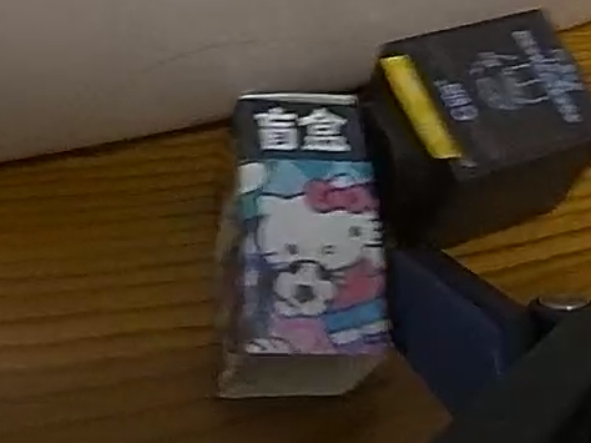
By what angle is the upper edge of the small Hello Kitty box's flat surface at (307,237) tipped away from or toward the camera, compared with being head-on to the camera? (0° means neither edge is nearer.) 29° away
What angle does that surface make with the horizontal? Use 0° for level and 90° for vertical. 2°
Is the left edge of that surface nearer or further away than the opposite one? nearer
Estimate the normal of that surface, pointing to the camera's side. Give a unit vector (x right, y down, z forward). x=0.18, y=-0.49, z=-0.85
